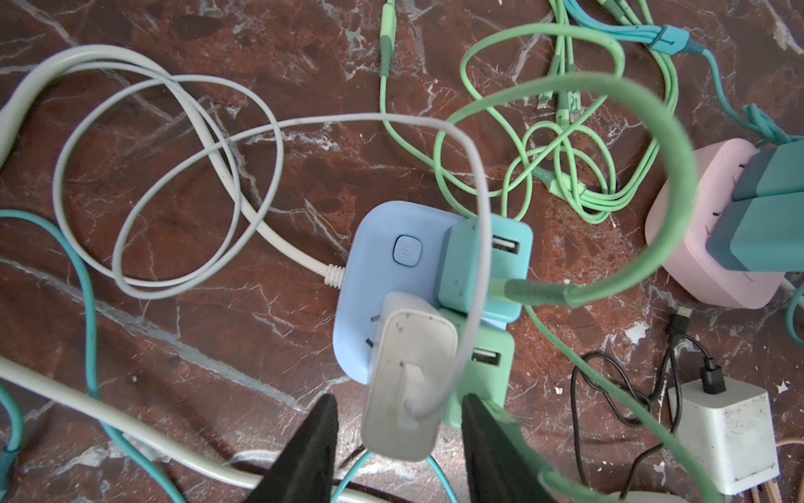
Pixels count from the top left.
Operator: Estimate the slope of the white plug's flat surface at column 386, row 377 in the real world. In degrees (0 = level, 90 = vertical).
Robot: 4°
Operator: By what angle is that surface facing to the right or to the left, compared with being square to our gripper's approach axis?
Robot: 9° to the right
